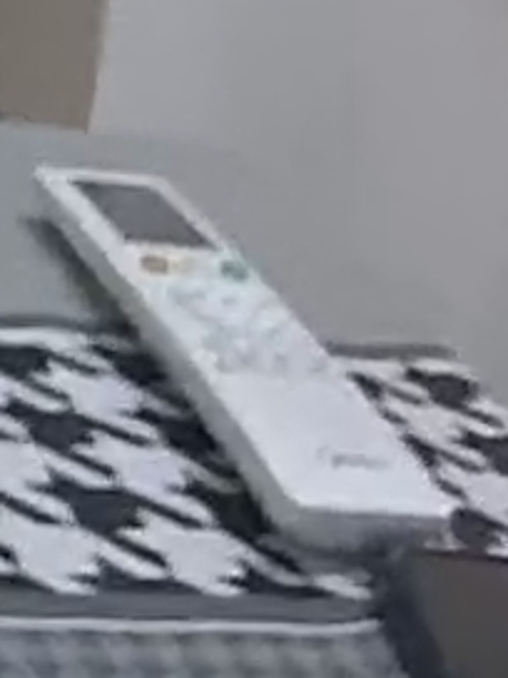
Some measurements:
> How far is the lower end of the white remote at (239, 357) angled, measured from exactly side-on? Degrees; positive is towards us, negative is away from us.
52
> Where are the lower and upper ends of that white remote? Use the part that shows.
(408, 575) and (53, 152)
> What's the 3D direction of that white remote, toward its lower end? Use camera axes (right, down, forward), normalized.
x=0.45, y=0.46, z=-0.76
